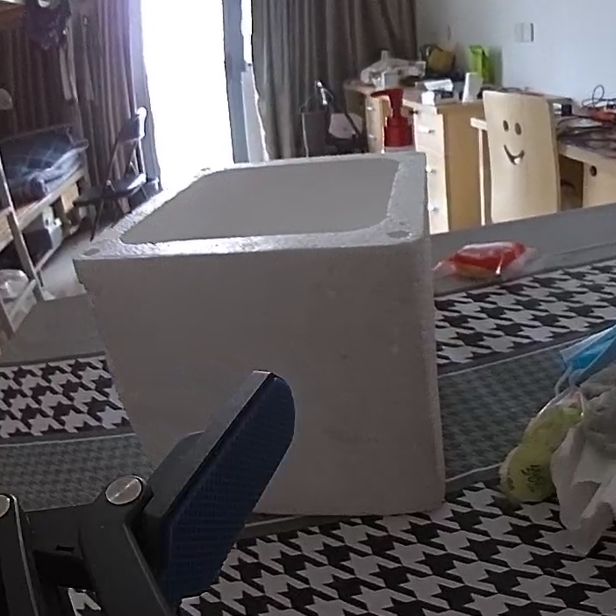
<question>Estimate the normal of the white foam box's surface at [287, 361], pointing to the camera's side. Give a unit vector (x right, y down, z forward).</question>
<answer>[-0.19, 0.47, -0.86]</answer>
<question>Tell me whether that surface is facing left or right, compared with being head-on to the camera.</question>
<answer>left</answer>
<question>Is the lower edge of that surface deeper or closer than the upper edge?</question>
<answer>deeper</answer>
